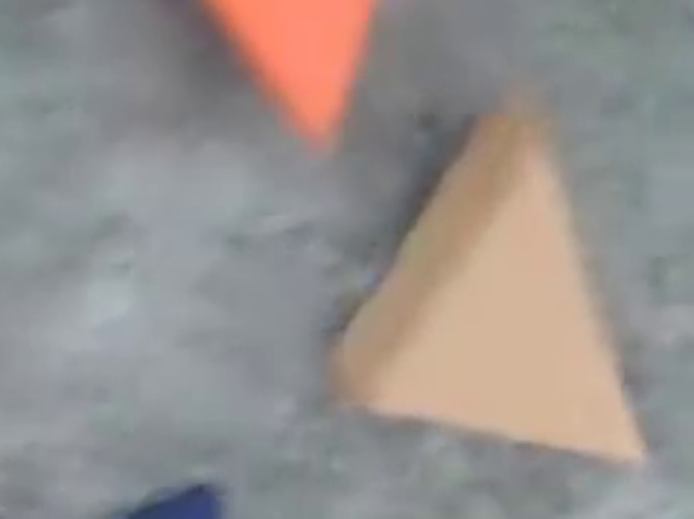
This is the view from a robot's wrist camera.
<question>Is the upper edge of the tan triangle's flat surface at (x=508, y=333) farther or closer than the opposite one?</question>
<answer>Closer.</answer>
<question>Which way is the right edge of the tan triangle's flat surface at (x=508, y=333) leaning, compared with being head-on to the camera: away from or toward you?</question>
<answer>Away from me.</answer>
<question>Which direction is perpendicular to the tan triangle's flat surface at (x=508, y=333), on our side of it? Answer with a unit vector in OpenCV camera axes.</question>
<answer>[0.36, 0.45, -0.81]</answer>
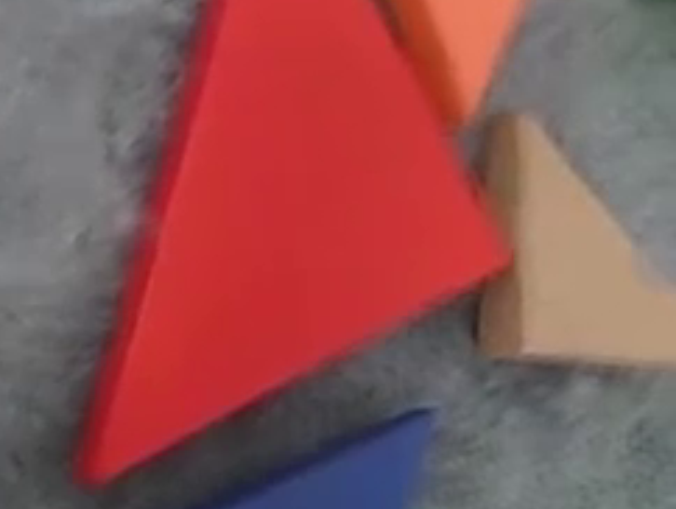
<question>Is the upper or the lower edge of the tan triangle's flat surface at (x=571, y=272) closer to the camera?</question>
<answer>The lower edge.</answer>
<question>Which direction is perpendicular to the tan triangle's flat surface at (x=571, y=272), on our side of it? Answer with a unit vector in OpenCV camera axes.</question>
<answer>[0.51, -0.18, -0.84]</answer>
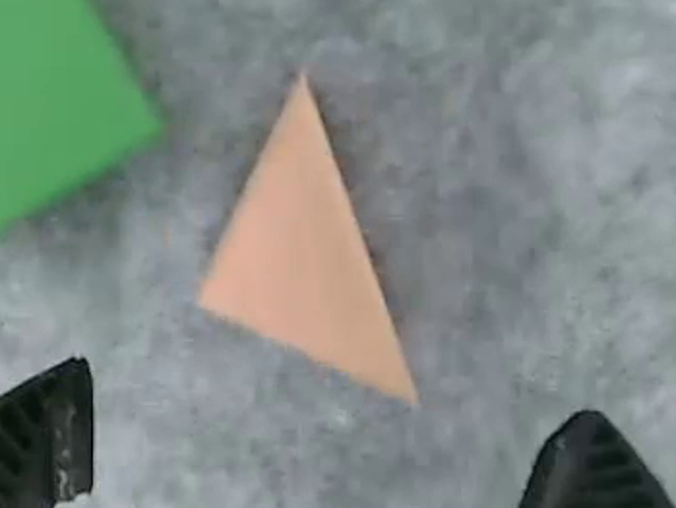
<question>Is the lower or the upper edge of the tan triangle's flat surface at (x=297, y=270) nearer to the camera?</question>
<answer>The upper edge.</answer>
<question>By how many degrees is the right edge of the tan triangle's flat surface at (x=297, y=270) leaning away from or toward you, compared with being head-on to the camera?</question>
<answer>3 degrees away from me.</answer>
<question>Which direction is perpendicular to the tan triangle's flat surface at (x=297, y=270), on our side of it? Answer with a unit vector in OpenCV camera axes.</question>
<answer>[0.10, 0.35, -0.93]</answer>
